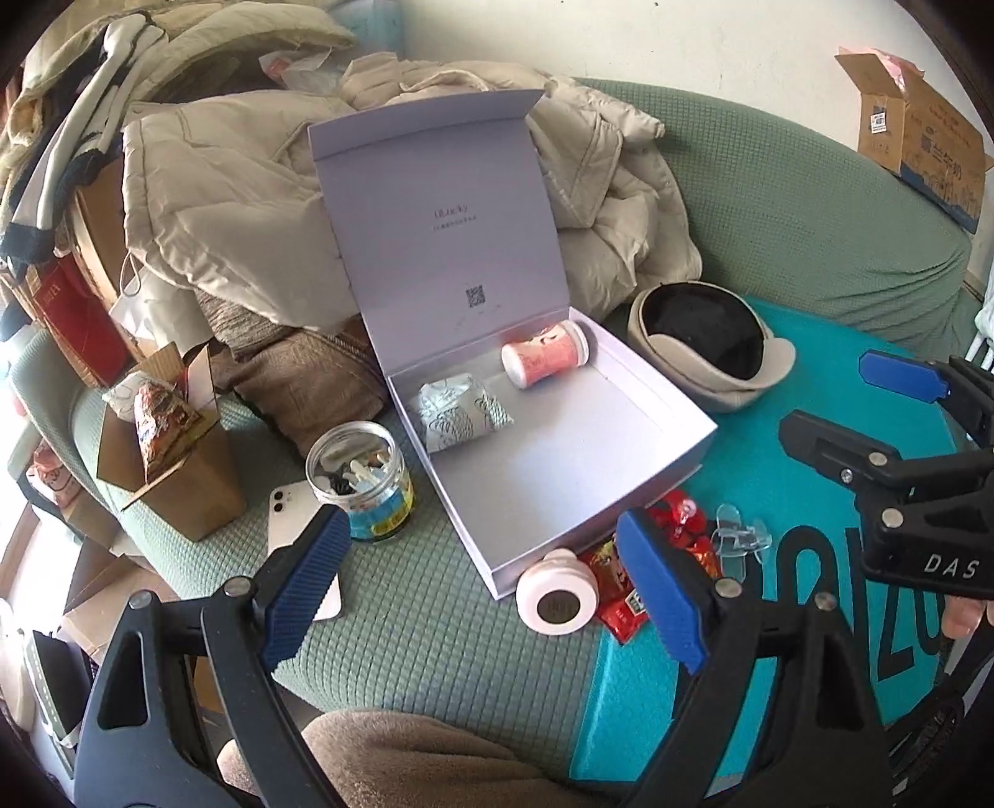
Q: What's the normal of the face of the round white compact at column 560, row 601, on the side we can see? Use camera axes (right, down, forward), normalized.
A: (-0.05, 0.02, -1.00)
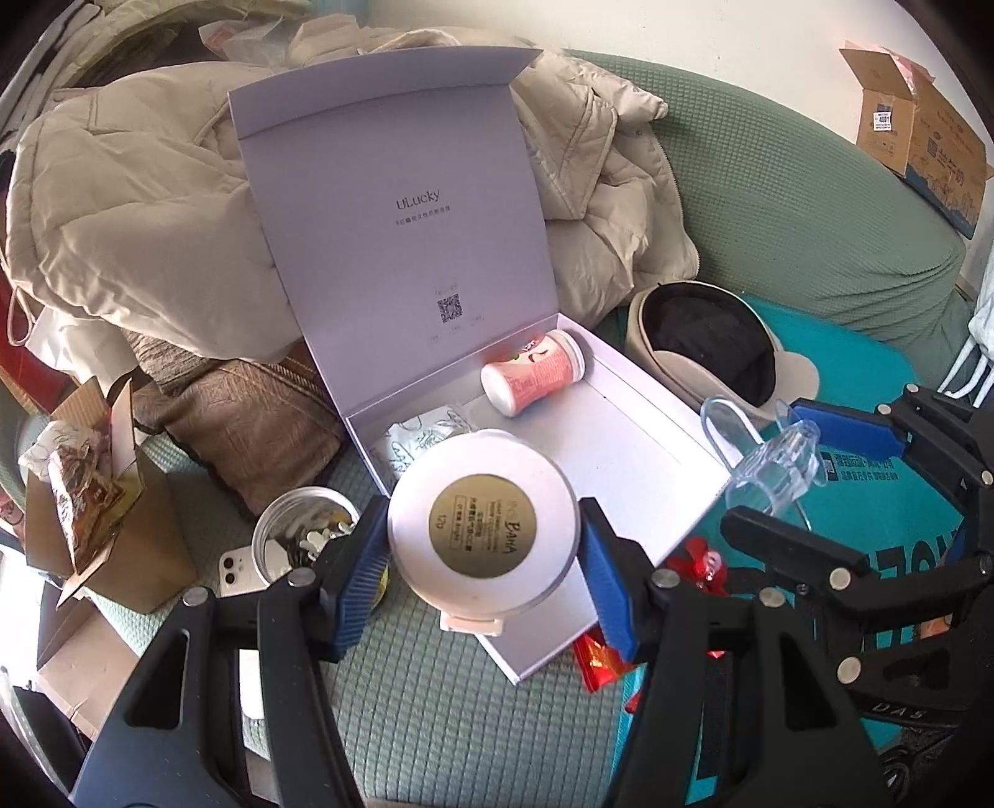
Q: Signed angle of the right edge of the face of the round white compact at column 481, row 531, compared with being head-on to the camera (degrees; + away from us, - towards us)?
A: -4
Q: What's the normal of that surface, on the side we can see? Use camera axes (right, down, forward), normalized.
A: (-0.03, -0.32, -0.95)
